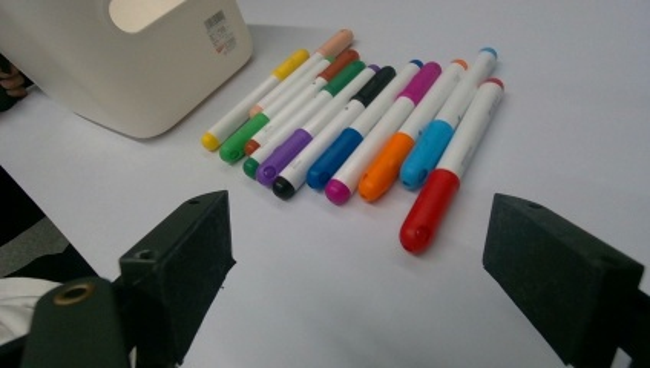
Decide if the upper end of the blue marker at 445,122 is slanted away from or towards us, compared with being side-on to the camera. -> Away from us
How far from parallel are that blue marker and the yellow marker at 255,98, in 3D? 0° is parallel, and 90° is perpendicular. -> 7°
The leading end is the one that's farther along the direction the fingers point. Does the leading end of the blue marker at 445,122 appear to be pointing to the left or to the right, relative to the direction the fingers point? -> To the right
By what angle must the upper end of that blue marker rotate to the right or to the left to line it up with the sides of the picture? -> Turn it 33° to the left
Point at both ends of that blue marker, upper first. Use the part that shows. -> 492,49 and 403,185
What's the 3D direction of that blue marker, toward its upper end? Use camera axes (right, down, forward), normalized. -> x=0.56, y=-0.68, z=0.48
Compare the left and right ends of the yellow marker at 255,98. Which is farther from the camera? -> The right end
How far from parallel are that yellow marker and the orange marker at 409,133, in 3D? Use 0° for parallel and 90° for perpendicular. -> 4°
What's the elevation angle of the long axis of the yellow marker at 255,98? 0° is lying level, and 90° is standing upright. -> 2°
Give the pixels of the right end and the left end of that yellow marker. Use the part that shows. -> 306,49 and 205,146
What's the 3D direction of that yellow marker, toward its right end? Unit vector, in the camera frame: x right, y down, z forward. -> x=0.58, y=-0.73, z=0.37
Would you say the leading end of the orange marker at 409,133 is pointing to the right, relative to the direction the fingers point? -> Yes
